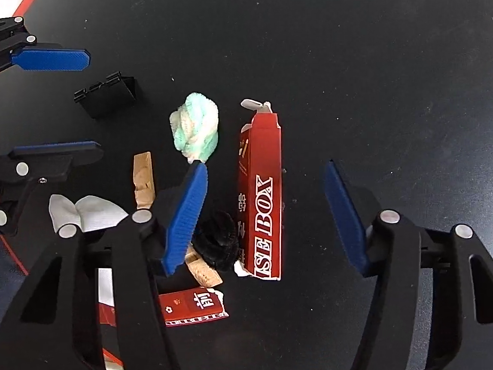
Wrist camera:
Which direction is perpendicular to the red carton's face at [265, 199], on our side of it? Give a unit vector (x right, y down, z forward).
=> [-0.08, -0.05, -1.00]
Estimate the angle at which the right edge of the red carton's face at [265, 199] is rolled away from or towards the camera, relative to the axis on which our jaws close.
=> towards the camera by 1°
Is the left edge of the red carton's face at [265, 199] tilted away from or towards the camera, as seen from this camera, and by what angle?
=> away from the camera by 1°
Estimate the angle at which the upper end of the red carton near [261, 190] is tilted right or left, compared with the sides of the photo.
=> 0°
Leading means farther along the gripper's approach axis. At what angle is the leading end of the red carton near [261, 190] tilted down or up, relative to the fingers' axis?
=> up by 54°
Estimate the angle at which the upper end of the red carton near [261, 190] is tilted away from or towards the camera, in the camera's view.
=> away from the camera by 2°
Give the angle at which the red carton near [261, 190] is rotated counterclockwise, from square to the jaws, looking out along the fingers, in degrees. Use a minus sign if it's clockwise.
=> 0
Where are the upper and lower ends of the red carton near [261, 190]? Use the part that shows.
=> [261, 99] and [261, 280]
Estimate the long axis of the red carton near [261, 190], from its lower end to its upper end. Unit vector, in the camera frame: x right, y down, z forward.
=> [0.01, -1.00, 0.05]
